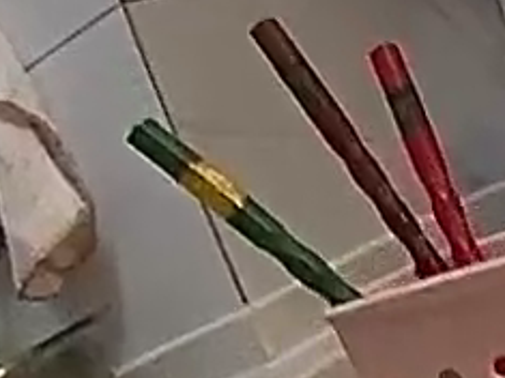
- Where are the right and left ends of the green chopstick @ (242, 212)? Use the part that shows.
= (352, 303) and (132, 125)
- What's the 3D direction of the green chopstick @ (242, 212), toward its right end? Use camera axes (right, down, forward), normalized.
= [0.75, 0.66, -0.06]
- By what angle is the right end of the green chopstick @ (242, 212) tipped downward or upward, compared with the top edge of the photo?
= down by 39°
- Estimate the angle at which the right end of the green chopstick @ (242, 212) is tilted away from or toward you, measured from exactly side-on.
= toward by 3°
